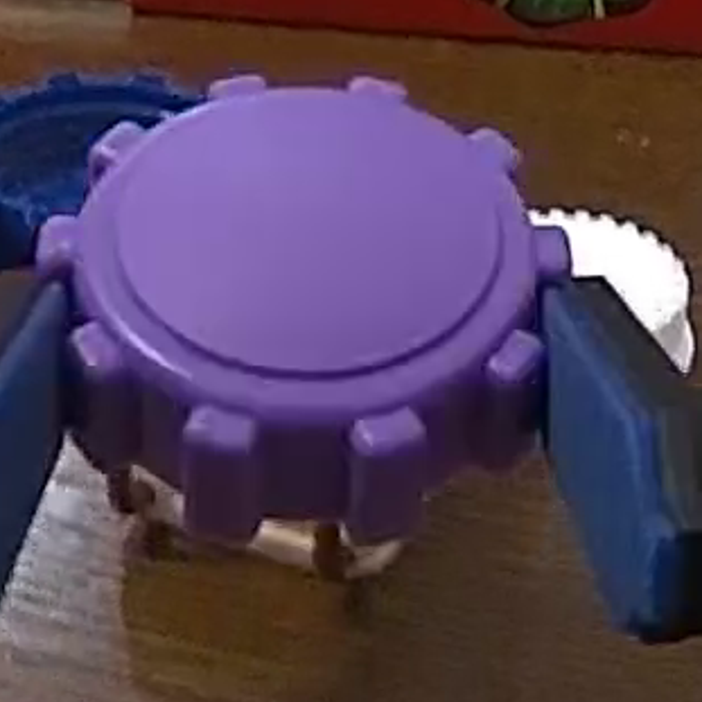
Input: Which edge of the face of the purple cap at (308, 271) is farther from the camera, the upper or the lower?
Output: the upper edge
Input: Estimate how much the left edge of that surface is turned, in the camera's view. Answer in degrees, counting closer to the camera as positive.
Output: 3
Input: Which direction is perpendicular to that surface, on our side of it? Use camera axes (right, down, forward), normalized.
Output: [0.06, -0.59, -0.80]
